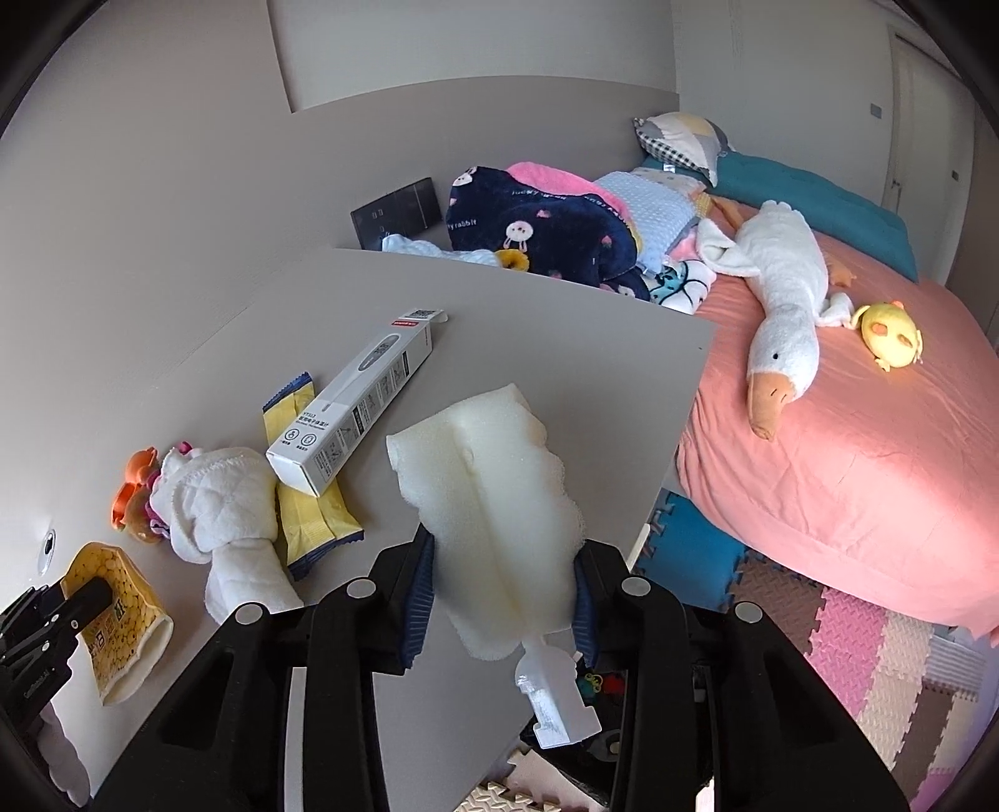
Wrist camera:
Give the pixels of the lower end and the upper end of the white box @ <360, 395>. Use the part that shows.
<286, 485> and <441, 310>
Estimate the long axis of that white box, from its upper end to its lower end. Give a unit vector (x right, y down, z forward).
(-0.30, 0.61, -0.73)
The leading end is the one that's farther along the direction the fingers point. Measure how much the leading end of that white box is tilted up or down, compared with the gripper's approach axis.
Up by 27°
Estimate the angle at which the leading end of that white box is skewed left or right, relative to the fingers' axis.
Right by 20°
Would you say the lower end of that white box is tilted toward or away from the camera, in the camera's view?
Toward the camera
